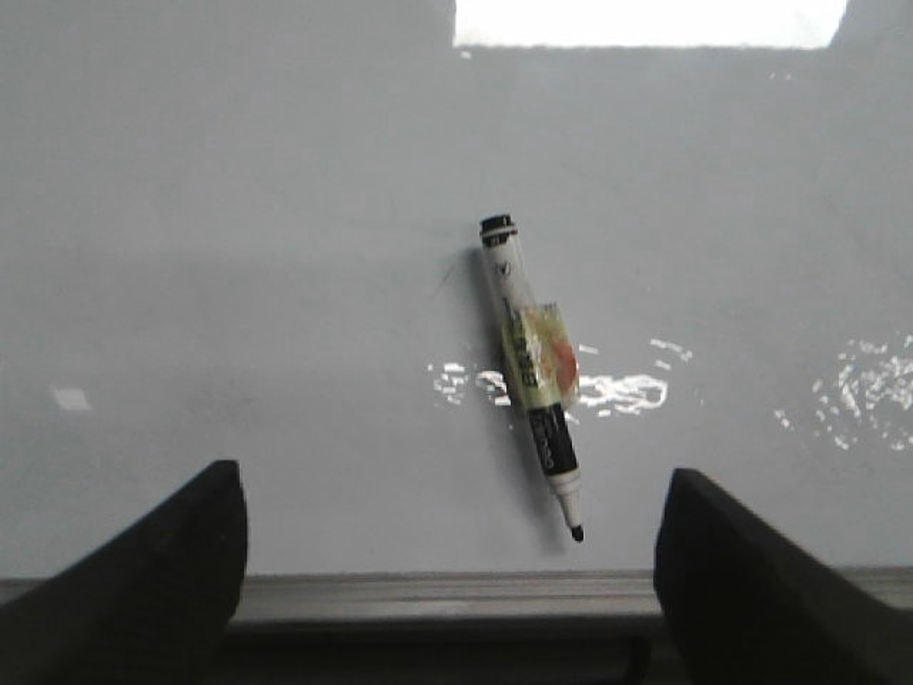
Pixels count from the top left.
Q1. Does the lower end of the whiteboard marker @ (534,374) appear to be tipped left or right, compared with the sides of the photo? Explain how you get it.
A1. Ends: lower (579,541); upper (492,216)
Result: Right

